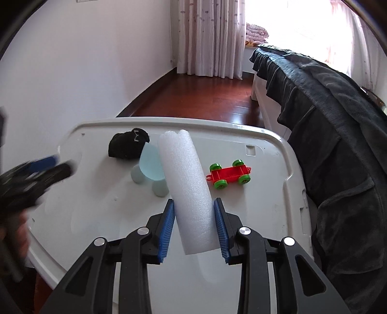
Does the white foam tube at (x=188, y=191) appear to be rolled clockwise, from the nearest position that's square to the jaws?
Nope.
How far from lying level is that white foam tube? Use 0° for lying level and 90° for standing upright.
13 degrees.
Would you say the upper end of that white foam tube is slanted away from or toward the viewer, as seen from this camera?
Away.
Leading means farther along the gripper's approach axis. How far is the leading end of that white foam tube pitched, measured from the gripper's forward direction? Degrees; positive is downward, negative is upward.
-50
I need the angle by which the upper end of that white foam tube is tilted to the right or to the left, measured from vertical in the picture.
14 degrees left.
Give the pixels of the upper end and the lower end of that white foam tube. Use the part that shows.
(x=173, y=130) and (x=203, y=252)
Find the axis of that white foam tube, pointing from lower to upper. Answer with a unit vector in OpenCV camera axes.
x=-0.24, y=-0.85, z=0.48
